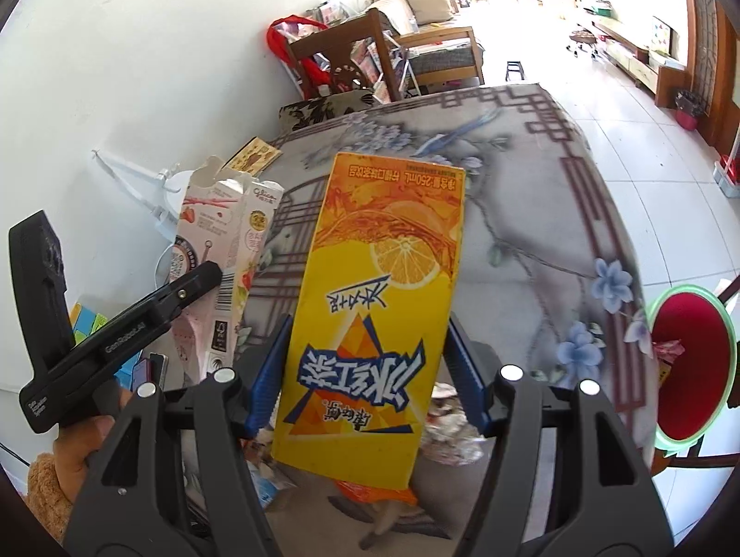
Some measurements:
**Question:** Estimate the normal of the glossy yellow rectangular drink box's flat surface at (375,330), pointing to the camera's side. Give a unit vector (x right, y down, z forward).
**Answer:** [-0.11, -0.20, -0.97]

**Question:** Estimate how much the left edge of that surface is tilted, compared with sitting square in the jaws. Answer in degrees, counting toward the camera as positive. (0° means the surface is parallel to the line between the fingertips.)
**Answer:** -7

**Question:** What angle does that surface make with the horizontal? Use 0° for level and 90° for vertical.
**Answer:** 24°.

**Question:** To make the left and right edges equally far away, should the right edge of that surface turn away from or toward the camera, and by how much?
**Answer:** Turn it 5° away from the camera.

